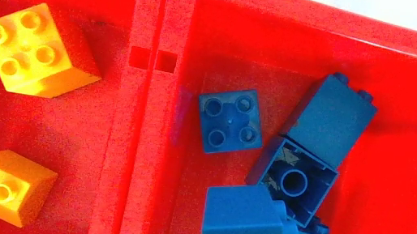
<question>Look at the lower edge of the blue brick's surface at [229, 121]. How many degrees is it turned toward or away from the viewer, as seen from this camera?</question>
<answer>Away from the viewer by 1 deg</answer>
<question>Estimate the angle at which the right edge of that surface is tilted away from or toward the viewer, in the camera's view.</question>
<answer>0 deg</answer>
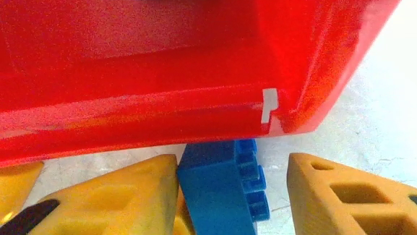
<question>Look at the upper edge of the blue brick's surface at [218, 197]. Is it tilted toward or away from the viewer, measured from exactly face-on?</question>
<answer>Toward the viewer</answer>
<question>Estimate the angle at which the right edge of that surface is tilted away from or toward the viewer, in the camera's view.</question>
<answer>Toward the viewer by 3 deg</answer>
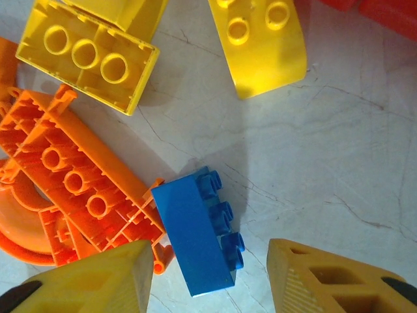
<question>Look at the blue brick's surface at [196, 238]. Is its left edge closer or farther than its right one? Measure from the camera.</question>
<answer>Farther</answer>
